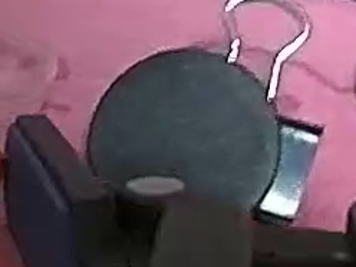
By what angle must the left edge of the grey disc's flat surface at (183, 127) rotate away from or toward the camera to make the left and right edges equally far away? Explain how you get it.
Normal (right, down, forward): (0.02, -0.25, -0.97)
Result: turn it 1° away from the camera
